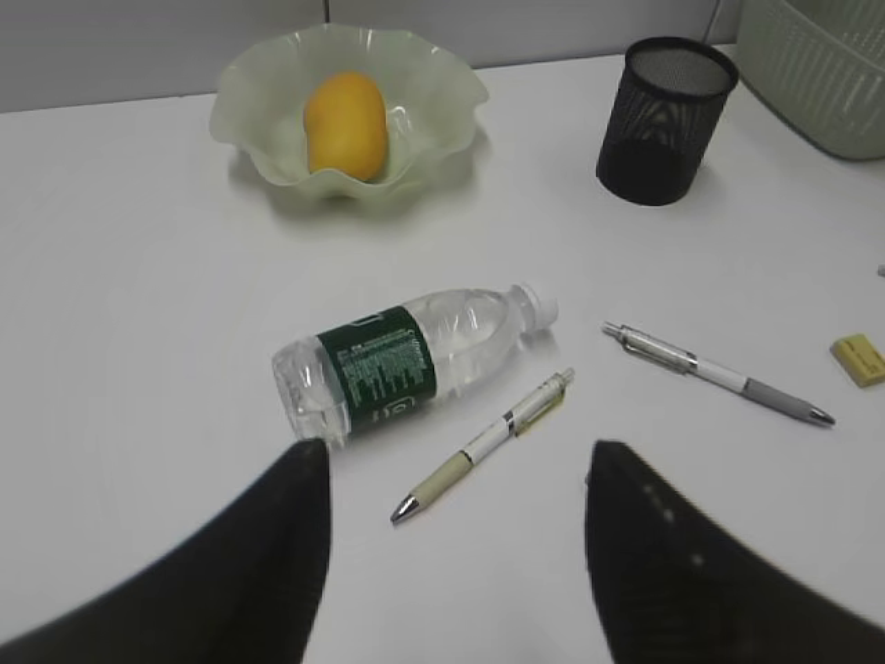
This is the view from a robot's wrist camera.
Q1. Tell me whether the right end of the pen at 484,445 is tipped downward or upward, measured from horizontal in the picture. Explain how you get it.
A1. Ends: right 575,372; left 391,522
Result: up

